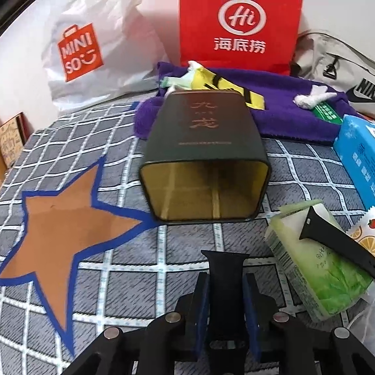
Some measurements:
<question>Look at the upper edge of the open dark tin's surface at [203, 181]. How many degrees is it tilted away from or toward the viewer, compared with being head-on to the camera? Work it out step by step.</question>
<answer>Normal (right, down, forward): (-0.03, 0.74, -0.67)
Result: 46° toward the viewer</answer>
